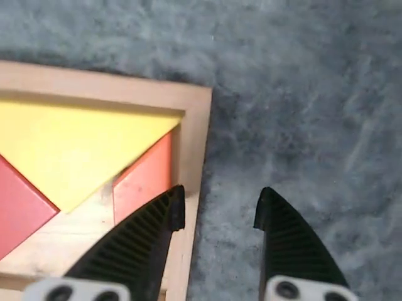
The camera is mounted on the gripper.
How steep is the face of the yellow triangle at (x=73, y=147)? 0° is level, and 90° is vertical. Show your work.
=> Normal (right, down, forward): (-0.01, 0.32, -0.95)
Up: (-0.04, 0.31, -0.95)
Result: 2 degrees
